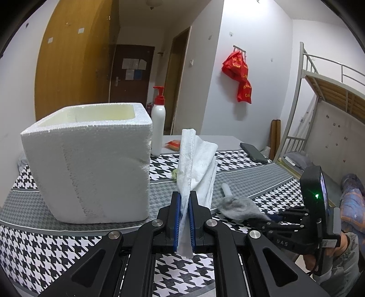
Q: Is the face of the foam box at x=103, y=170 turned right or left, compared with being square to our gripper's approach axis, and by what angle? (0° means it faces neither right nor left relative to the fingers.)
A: right by 22 degrees
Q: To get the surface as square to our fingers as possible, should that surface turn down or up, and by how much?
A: turn it up by 17 degrees
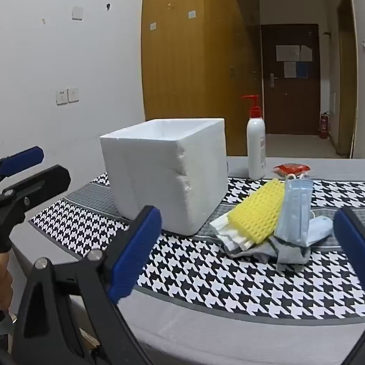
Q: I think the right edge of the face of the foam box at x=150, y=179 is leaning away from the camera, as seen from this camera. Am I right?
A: no
